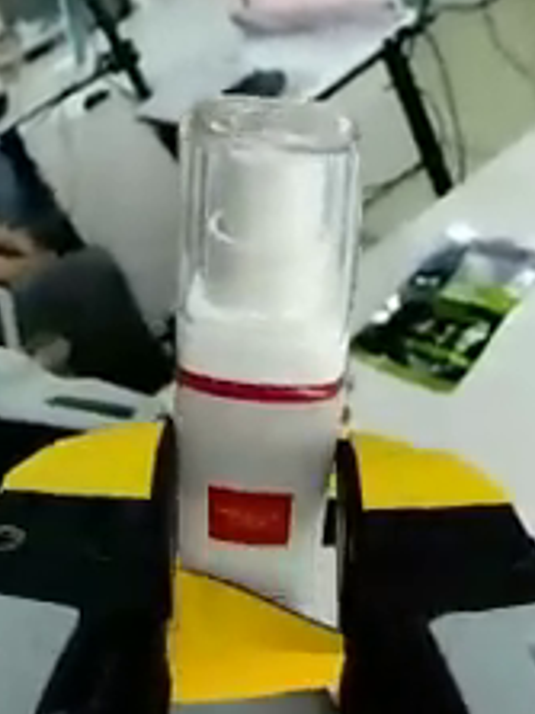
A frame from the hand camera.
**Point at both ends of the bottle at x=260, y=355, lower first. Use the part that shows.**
x=246, y=608 and x=273, y=99

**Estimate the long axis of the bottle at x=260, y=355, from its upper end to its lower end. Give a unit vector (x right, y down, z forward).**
(-0.05, 0.93, 0.37)

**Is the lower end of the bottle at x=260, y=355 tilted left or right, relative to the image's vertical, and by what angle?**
left by 3 deg

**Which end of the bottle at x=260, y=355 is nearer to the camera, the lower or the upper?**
the upper end

